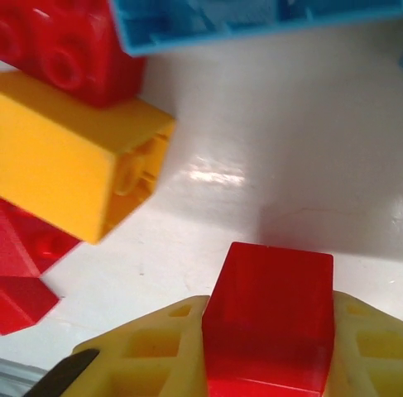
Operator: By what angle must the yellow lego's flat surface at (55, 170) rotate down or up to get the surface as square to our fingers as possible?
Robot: Turn it up by 2 deg
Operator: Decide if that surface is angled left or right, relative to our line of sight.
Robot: Left
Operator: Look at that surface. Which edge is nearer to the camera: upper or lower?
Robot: Upper
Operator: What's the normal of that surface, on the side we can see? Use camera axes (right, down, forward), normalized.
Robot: (-0.37, 0.46, -0.80)
